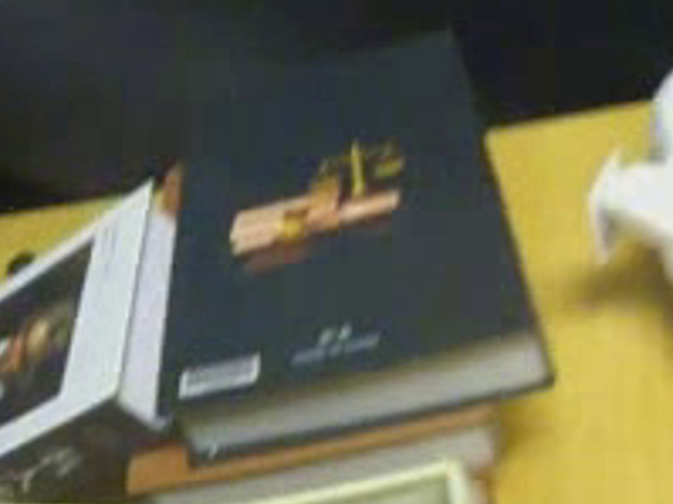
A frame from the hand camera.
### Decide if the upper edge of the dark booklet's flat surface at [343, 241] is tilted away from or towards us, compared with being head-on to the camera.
Away

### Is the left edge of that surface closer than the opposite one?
No

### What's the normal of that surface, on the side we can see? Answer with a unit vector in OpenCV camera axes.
[-0.30, -0.72, -0.63]

